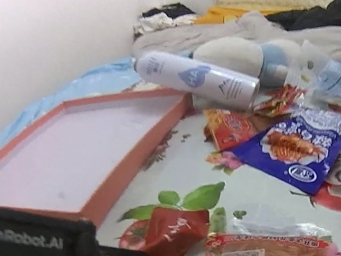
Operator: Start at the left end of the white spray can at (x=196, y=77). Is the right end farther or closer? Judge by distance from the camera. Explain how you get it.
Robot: Ends: right (x=254, y=99); left (x=136, y=60)
Axis, left to right (right, down, forward): (0.86, 0.35, -0.36)
Result: closer
